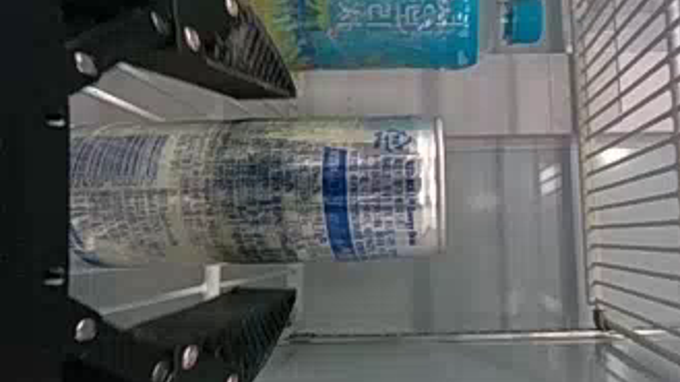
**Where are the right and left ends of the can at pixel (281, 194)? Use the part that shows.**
(444, 189) and (70, 200)

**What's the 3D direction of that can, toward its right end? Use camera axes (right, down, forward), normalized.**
x=0.98, y=-0.03, z=-0.19

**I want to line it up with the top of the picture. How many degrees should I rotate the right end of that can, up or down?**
Turn it 2° down.

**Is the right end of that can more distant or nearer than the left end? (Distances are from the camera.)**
Nearer.

